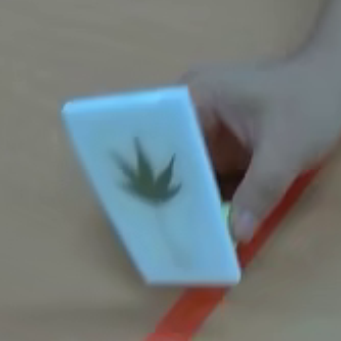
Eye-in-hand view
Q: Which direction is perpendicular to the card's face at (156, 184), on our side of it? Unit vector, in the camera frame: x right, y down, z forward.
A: (-0.20, 0.56, -0.80)
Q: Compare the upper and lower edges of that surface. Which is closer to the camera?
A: the upper edge
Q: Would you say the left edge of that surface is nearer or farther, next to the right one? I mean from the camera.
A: farther
